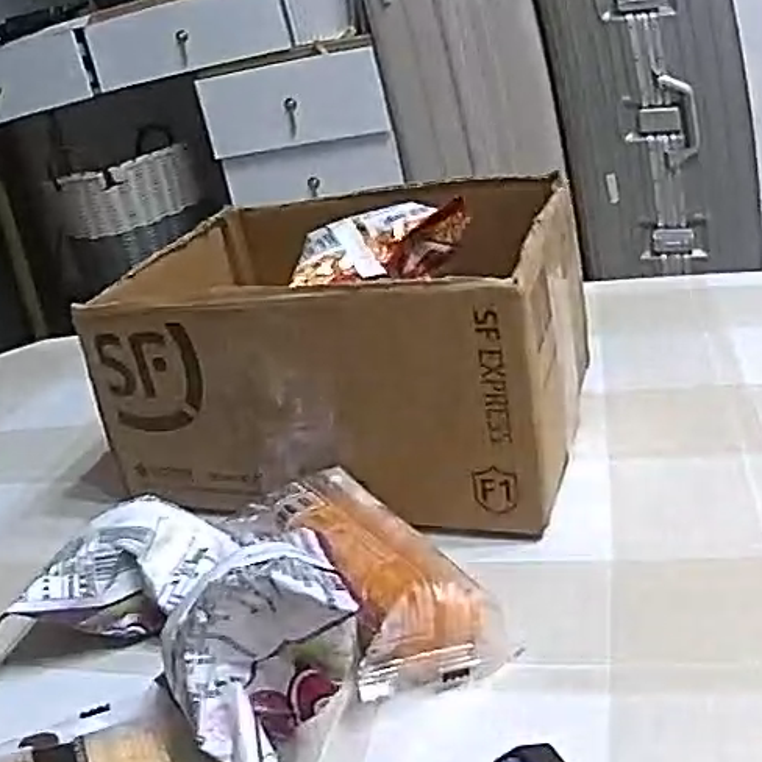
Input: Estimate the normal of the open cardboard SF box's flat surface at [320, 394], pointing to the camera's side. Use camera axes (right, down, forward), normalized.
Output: (-0.35, 0.36, -0.87)
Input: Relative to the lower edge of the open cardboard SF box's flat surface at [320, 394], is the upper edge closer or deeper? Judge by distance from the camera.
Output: closer
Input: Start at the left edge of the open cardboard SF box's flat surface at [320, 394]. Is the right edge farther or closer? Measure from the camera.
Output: closer
